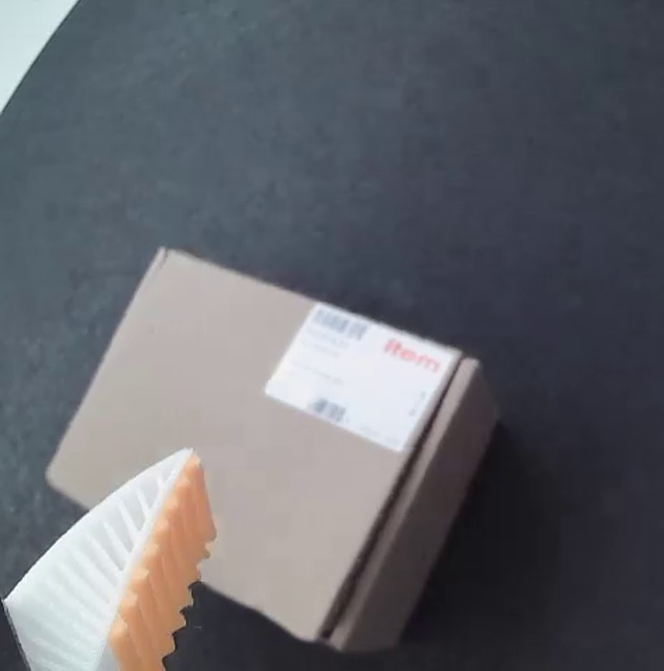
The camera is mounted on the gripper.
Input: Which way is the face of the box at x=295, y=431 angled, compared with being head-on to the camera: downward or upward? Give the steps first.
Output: Normal (right, down, forward): x=-0.30, y=-0.43, z=-0.86
Result: Up
